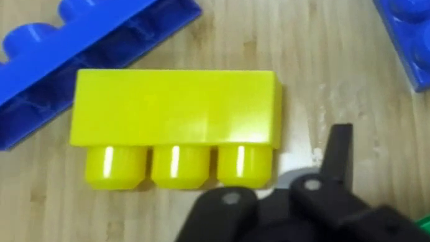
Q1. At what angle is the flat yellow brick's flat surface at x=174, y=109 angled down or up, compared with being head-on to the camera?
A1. up by 6°

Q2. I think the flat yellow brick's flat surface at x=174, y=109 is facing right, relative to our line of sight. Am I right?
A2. nope

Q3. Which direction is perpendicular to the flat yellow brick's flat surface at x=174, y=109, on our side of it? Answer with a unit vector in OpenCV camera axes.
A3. [-0.29, -0.08, -0.96]

